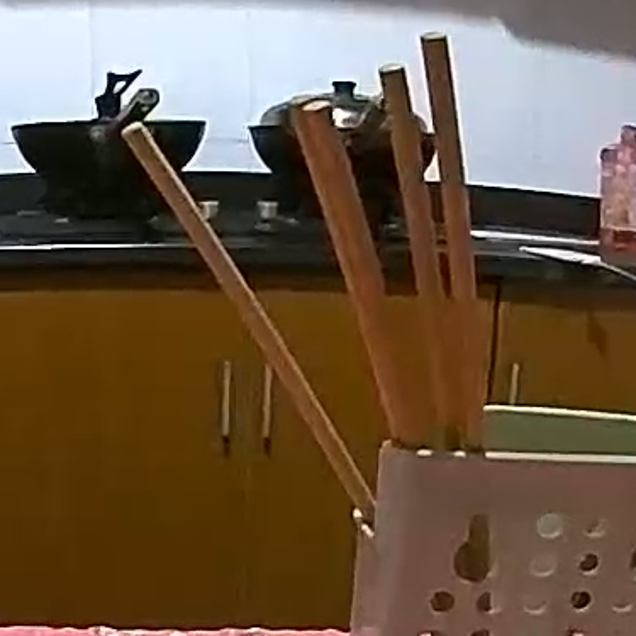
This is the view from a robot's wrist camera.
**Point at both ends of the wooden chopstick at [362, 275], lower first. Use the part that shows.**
[407, 449] and [309, 102]

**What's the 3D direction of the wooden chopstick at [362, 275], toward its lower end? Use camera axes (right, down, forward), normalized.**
x=0.24, y=0.80, z=0.55

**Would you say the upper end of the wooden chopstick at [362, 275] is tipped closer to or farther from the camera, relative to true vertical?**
Closer to the camera

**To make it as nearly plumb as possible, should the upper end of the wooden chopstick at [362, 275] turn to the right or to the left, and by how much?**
Turn it 18 degrees to the right

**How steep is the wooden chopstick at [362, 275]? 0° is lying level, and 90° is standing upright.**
58 degrees

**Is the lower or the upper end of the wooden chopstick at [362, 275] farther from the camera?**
The lower end

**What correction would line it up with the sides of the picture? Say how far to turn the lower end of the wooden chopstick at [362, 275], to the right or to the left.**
Turn it 16 degrees to the left

